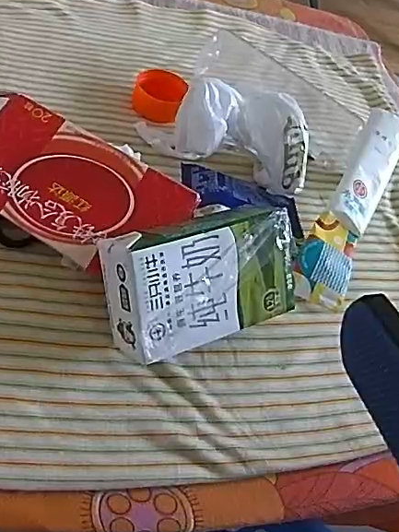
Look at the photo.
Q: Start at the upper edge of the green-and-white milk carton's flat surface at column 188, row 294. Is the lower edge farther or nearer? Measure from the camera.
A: farther
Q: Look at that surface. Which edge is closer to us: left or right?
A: left
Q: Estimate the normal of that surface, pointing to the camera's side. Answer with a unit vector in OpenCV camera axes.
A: (0.53, 0.09, -0.84)
